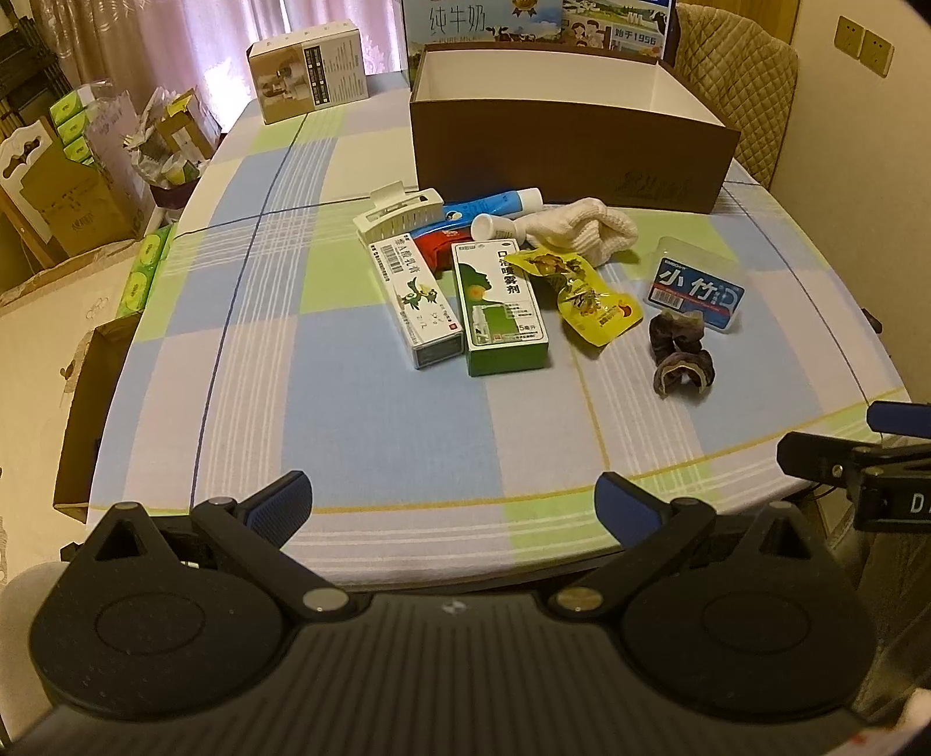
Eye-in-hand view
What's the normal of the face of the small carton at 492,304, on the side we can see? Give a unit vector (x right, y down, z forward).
[-0.02, -0.54, -0.84]
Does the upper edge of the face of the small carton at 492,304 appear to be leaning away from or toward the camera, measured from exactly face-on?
Away from the camera
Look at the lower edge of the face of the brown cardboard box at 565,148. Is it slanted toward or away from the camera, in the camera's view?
Away from the camera
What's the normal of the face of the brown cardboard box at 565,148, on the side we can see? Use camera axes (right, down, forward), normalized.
[0.01, 0.85, -0.52]
